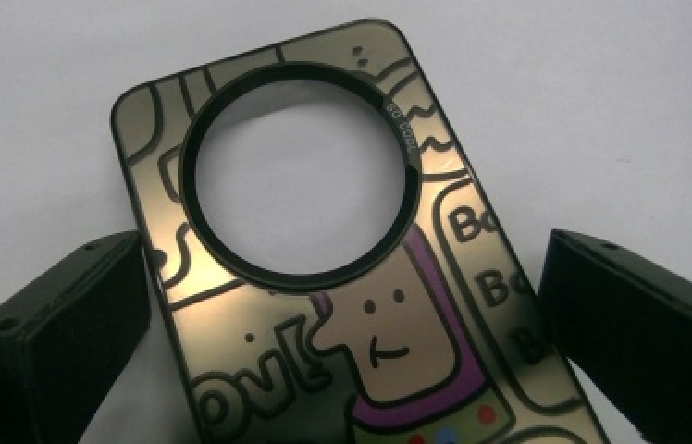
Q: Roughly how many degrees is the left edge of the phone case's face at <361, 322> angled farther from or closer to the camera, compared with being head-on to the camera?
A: Closer by 9 degrees.
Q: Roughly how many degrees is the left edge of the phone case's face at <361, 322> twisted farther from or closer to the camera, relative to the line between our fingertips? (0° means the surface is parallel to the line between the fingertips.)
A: 0 degrees.
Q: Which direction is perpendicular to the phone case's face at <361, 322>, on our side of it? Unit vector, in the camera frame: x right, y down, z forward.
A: x=0.12, y=-0.23, z=-0.96
